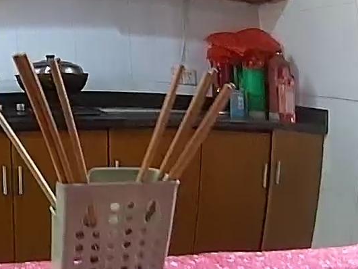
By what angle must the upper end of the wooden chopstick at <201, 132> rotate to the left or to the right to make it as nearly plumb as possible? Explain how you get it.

Ends: upper <230, 84>; lower <171, 179>
Axis, lower to upper (right, down, forward): x=0.54, y=-0.81, z=-0.22
Up: x=0.06, y=-0.99, z=-0.08
Result: Turn it 30 degrees to the left.

